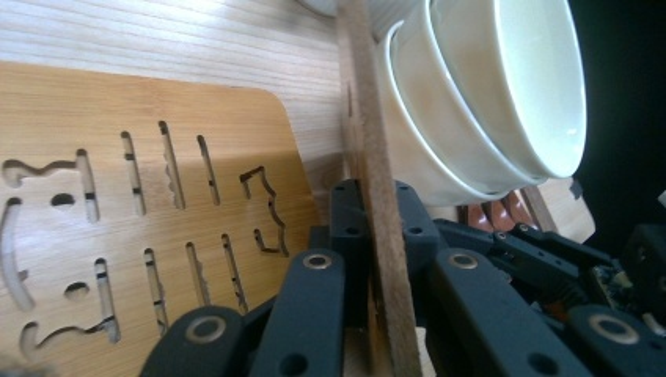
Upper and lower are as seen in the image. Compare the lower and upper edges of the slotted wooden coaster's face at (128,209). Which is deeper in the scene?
The upper edge.
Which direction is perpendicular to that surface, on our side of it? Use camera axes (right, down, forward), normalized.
[0.59, -0.34, -0.73]
